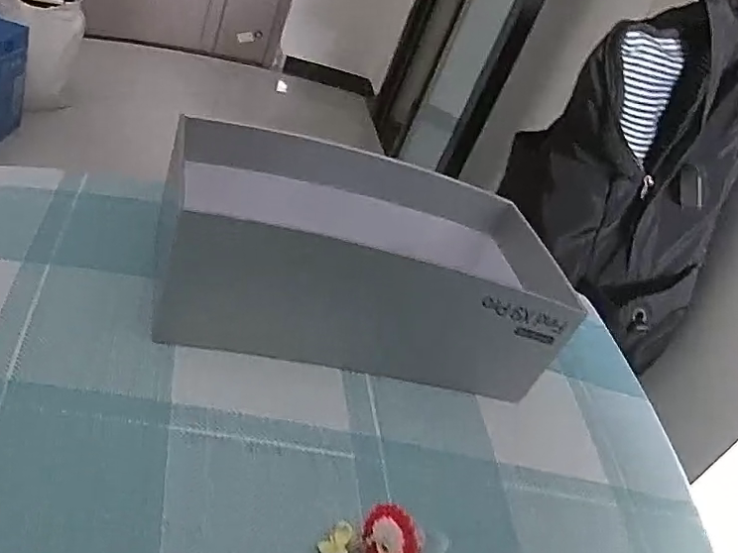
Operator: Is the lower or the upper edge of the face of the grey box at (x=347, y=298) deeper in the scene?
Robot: the lower edge
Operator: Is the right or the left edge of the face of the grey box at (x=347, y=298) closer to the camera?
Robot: the left edge
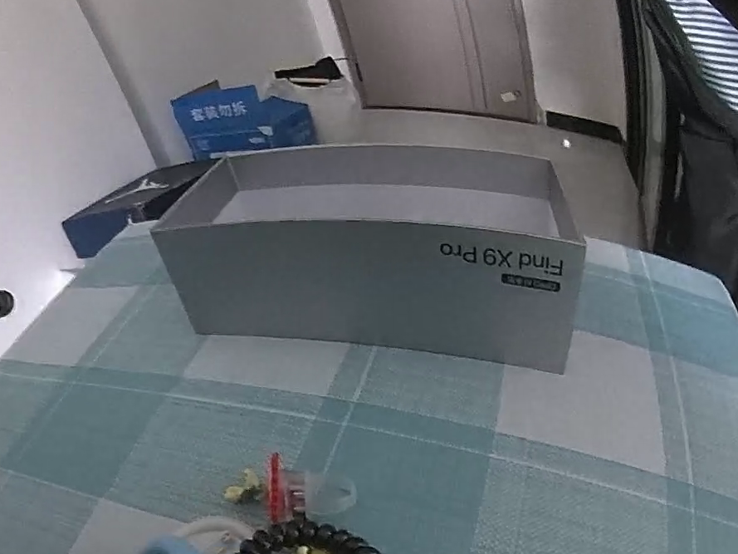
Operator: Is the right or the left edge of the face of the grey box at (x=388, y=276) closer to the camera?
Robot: the right edge
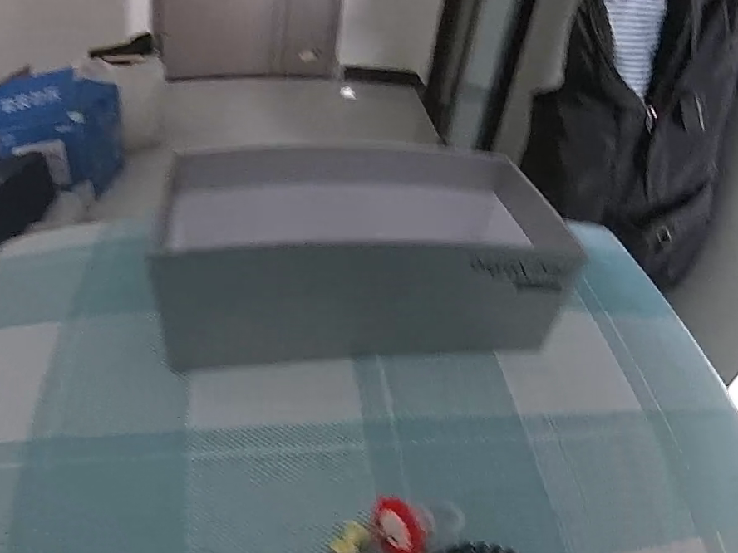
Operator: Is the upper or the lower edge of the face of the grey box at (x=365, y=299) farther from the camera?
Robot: the lower edge
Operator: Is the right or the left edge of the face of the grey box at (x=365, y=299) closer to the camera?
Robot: the left edge
